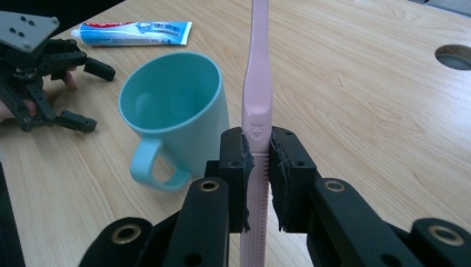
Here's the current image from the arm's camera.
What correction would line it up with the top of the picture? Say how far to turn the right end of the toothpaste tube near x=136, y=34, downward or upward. turn it down by 1°
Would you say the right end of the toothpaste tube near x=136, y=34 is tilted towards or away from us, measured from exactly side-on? towards
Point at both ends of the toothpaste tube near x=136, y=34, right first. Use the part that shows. x=192, y=33 and x=72, y=35
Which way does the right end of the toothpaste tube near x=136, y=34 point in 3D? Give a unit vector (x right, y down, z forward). x=0.99, y=0.03, z=-0.10
